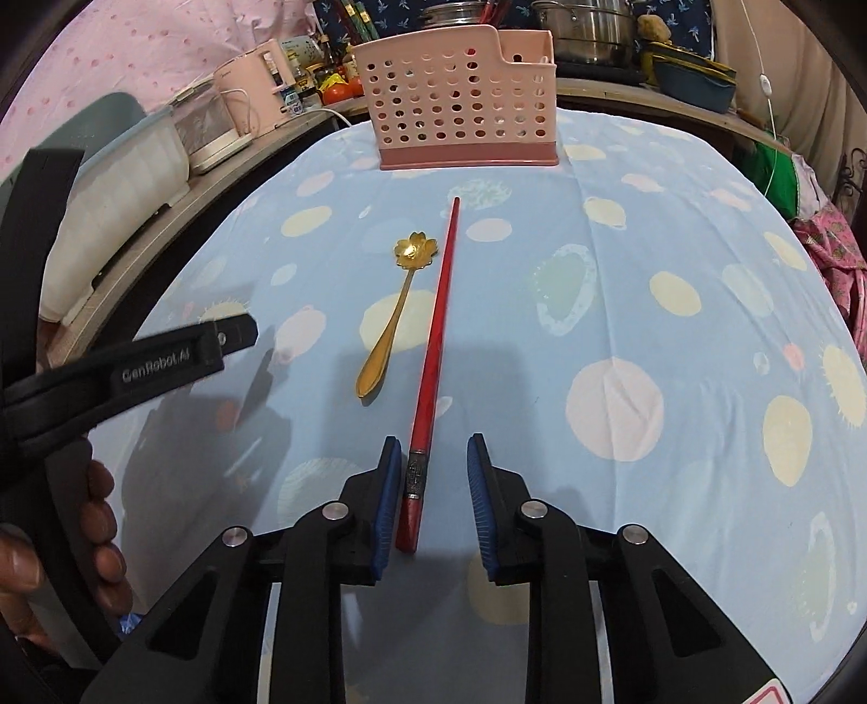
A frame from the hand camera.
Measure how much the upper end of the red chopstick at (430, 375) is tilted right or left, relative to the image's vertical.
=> Right by 8°
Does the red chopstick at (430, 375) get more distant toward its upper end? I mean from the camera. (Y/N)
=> Y
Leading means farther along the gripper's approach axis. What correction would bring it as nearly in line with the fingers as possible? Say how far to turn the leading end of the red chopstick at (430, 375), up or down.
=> Turn it down by 40°
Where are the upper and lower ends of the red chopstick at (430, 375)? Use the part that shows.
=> (456, 197) and (404, 552)
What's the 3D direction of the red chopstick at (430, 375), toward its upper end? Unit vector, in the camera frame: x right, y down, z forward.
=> (0.12, -0.80, 0.59)
